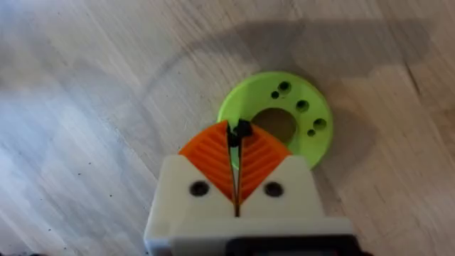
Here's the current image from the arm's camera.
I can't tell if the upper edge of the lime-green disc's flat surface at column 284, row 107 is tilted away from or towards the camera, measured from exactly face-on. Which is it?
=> Towards.
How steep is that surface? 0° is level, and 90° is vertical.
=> 4 deg.
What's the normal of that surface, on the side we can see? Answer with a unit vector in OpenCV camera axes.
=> [-0.10, 0.32, -0.94]
